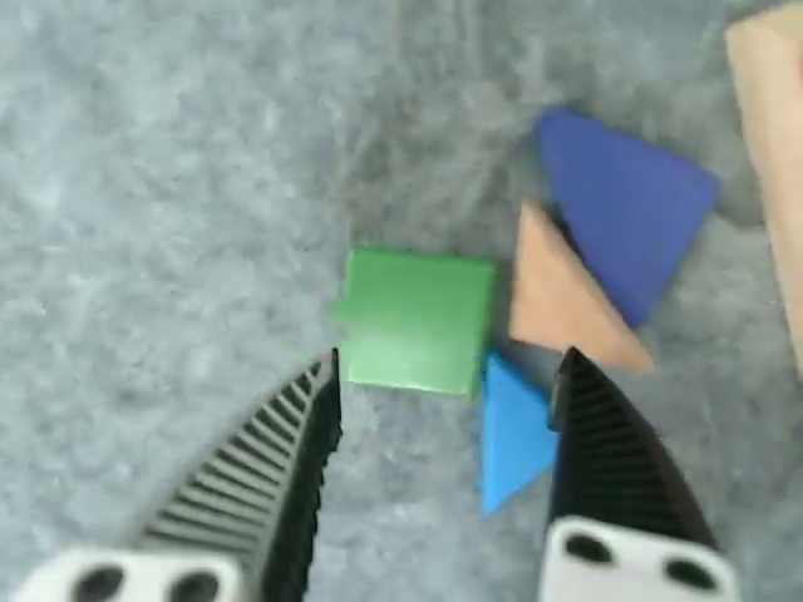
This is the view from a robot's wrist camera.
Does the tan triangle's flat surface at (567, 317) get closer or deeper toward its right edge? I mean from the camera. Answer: closer
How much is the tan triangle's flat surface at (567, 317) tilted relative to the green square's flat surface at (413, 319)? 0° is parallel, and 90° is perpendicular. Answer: 39°
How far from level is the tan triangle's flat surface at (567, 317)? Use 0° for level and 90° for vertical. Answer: 42°
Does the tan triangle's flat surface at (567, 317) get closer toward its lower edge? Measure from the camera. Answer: no
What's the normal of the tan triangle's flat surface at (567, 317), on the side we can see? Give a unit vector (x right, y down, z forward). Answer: (-0.64, 0.44, -0.63)
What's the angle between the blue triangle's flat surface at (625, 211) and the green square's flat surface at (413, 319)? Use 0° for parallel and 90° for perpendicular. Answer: 1°
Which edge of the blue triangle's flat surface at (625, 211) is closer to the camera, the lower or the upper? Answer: the upper edge
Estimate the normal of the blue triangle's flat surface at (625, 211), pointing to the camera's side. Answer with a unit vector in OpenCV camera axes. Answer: (-0.04, 0.32, -0.95)
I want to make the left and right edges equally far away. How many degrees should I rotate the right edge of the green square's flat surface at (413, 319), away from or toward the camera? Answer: turn it away from the camera by 3°
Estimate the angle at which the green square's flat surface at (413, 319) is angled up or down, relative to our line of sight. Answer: down by 21°
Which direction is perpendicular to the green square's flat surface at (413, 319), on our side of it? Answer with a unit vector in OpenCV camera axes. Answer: (-0.06, 0.33, -0.94)
